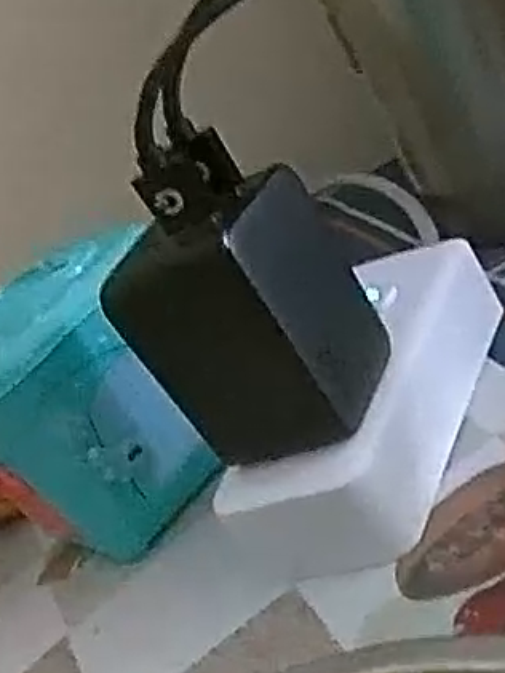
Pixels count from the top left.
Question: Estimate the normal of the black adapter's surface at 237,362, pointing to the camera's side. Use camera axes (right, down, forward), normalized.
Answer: (-0.24, 0.59, -0.77)

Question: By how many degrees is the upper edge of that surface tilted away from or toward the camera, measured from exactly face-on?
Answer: 39° toward the camera

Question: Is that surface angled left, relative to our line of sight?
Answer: Yep

